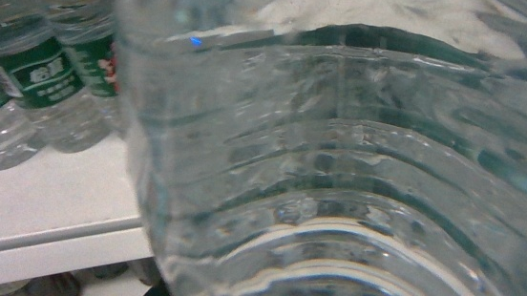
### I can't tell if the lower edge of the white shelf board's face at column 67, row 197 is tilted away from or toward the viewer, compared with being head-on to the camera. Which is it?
Toward.

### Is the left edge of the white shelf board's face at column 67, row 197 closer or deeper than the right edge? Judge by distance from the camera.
Deeper.

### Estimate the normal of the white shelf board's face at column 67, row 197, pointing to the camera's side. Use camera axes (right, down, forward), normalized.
[-0.20, -0.67, -0.72]

